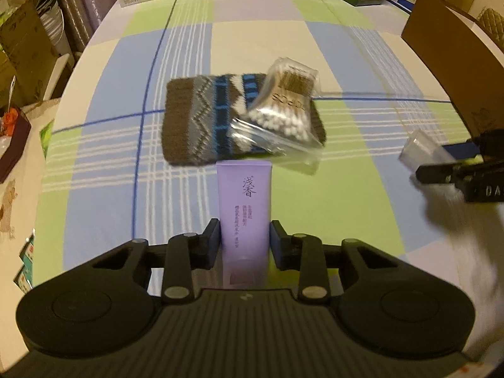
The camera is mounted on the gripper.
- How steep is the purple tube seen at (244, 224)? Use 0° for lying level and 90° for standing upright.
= 28 degrees
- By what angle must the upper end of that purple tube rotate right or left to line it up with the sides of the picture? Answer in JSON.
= {"turn": "none", "degrees": 0}
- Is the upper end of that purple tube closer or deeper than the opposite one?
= closer
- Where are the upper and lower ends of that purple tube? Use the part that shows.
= (244, 159) and (244, 288)
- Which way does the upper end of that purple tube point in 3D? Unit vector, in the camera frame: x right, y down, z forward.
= [0.00, -0.99, -0.11]
